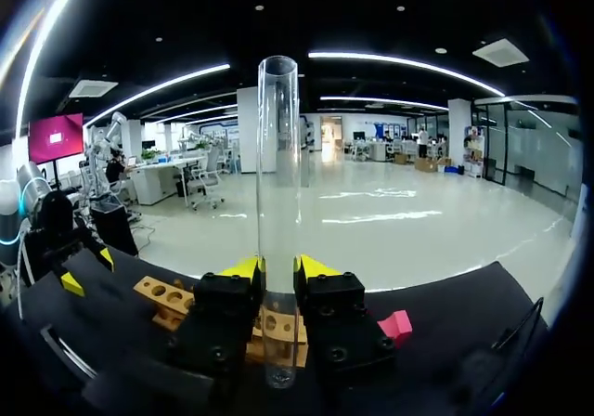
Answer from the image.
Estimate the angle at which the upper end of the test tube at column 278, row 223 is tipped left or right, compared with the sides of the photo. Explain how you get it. Ends: upper column 279, row 56; lower column 280, row 387
Result: 0 degrees
